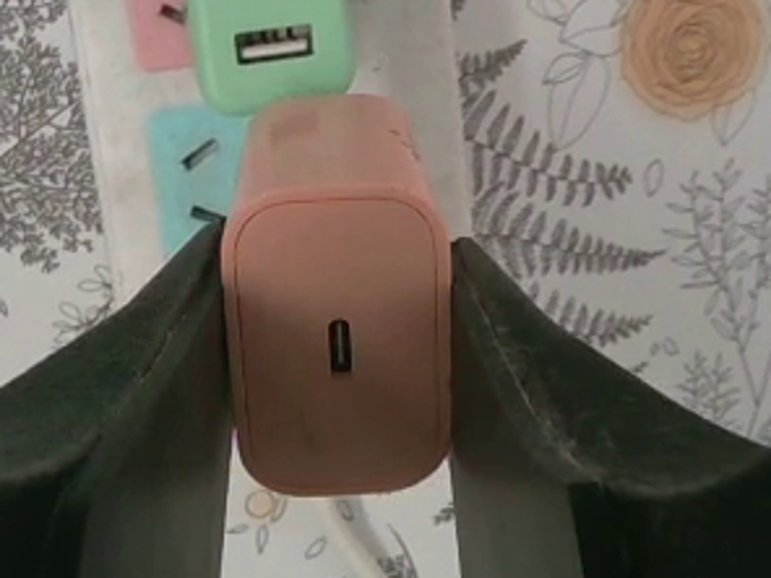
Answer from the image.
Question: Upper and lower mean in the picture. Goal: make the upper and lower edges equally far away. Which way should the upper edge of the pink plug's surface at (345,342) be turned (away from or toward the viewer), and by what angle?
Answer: Turn it 24° away from the viewer

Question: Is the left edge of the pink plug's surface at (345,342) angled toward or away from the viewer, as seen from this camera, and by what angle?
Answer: 4° toward the viewer

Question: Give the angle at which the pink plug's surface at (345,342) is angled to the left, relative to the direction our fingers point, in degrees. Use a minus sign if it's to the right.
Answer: -5

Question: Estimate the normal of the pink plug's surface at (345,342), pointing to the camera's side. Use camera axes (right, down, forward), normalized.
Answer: (0.10, 0.35, -0.93)

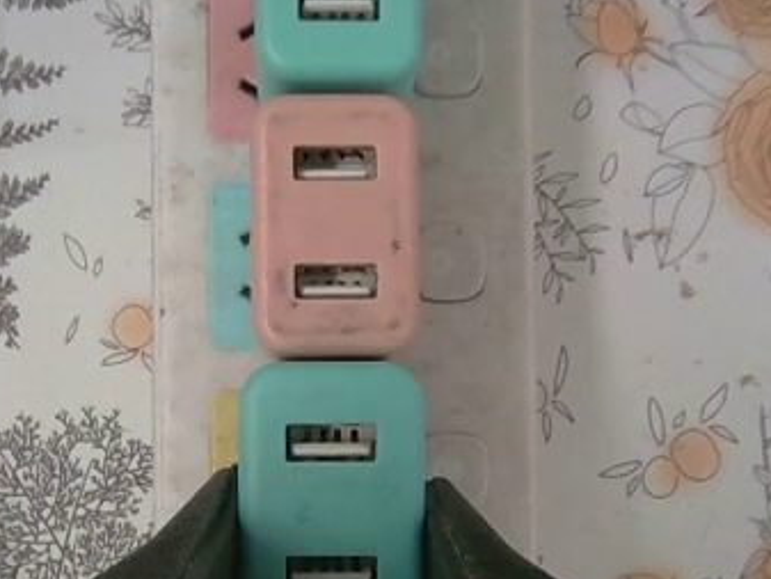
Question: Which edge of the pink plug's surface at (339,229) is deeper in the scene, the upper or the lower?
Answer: The upper edge

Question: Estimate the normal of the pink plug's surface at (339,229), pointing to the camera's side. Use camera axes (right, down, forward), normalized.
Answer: (0.06, -0.13, -0.99)

